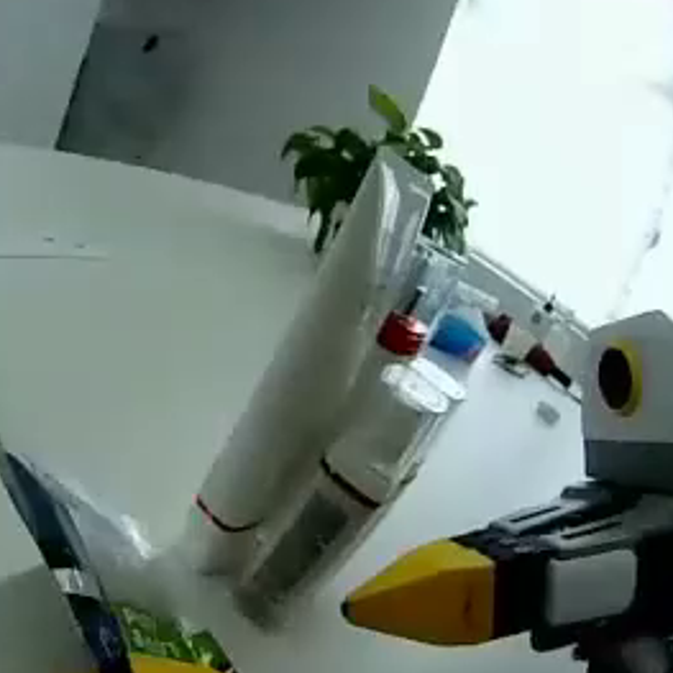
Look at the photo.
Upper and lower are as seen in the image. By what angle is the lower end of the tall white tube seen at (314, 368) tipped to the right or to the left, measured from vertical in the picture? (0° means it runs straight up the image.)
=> 27 degrees to the left
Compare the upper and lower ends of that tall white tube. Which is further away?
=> The lower end
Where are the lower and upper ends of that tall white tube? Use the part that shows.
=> (199, 568) and (408, 159)
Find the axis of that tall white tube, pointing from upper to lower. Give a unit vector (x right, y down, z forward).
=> (-0.45, 0.86, 0.26)
